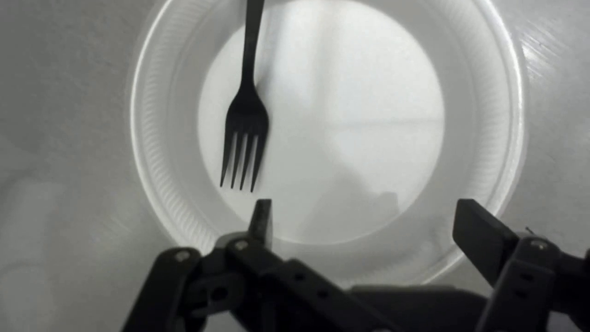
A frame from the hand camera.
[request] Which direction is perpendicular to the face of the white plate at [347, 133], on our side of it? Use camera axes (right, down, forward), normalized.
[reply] x=-0.13, y=0.12, z=-0.98
